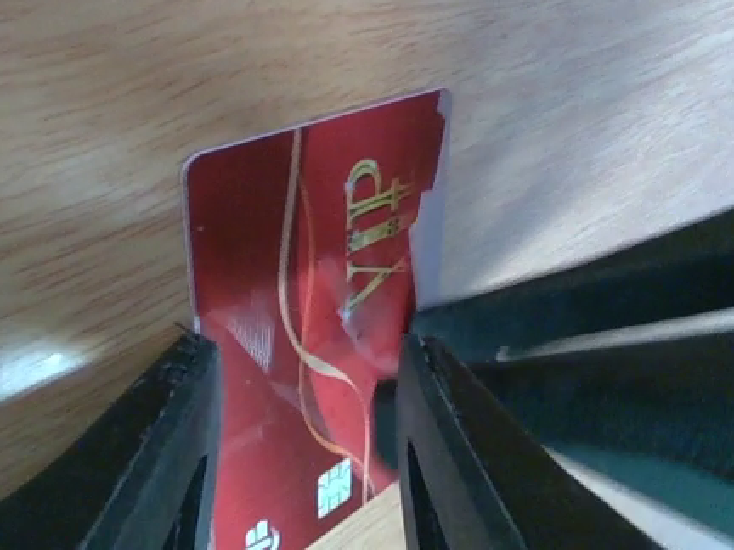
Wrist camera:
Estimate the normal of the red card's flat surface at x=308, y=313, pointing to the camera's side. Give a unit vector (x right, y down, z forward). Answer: (0.69, 0.39, -0.60)
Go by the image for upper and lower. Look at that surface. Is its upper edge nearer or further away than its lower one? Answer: Nearer
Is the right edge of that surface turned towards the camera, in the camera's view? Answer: No
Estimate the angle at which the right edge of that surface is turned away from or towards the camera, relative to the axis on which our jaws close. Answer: 40° away from the camera
